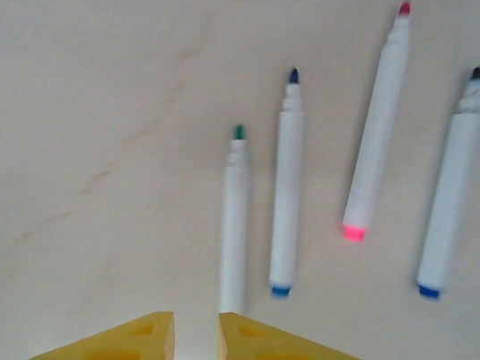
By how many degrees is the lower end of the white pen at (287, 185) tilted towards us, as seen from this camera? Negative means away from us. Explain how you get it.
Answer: Ends: lower (280, 297); upper (294, 68)
Axis, upper to lower (right, down, forward): x=-0.04, y=1.00, z=0.07
Result: -5
